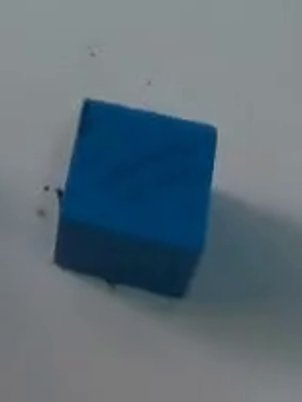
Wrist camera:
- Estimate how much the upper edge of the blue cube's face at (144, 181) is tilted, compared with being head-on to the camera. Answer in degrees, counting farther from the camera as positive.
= 25
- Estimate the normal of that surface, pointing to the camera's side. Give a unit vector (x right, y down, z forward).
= x=0.11, y=-0.41, z=-0.91
